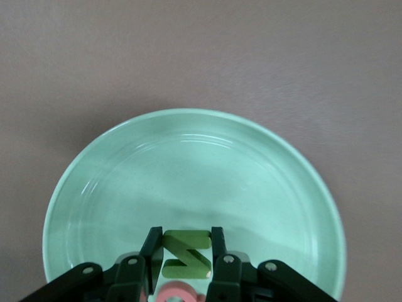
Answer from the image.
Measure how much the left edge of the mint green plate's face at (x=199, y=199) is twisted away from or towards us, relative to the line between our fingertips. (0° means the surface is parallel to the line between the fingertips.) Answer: 5 degrees away
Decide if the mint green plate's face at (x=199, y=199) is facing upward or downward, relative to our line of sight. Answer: Down
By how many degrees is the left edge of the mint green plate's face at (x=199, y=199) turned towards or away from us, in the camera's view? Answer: 5 degrees away
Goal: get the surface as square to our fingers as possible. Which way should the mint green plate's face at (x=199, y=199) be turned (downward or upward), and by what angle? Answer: 0 degrees
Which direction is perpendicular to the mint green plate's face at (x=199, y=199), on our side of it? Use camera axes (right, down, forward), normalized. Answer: [-0.08, 0.11, -0.99]
